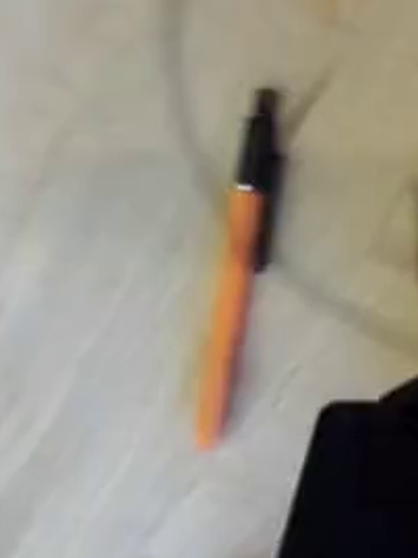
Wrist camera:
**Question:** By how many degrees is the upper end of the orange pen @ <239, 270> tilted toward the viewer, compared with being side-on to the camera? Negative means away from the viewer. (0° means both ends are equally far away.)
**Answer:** 27

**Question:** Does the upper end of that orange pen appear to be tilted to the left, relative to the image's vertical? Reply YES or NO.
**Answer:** NO

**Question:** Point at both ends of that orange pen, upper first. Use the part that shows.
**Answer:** <277, 91> and <201, 449>

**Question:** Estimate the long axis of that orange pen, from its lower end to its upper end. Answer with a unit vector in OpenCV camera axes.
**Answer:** (0.17, -0.88, -0.45)

